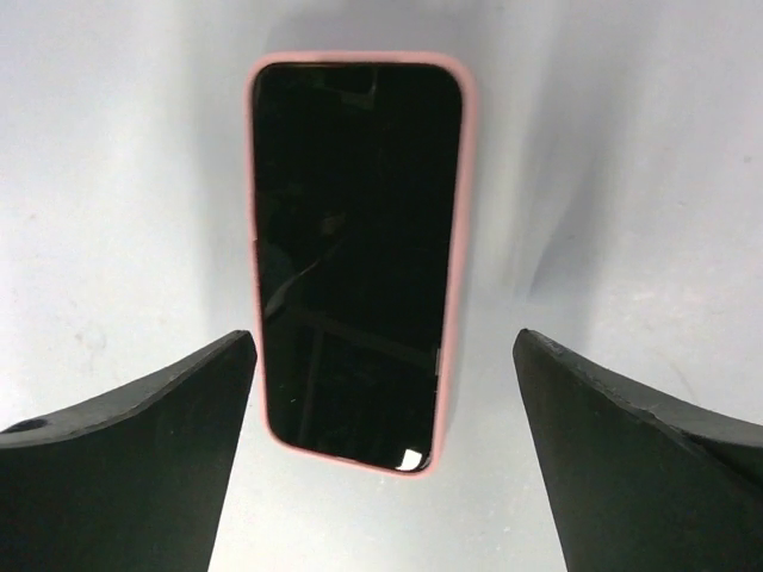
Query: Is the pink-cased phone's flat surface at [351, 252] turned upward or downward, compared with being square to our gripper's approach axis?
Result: Upward
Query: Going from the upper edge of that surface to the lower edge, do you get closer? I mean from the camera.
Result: No
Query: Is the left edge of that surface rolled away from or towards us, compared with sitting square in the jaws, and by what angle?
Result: Away from us by 14°
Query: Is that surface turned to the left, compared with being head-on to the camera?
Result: Yes
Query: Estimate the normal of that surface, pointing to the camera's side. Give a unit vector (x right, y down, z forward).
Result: [-0.24, 0.32, -0.92]
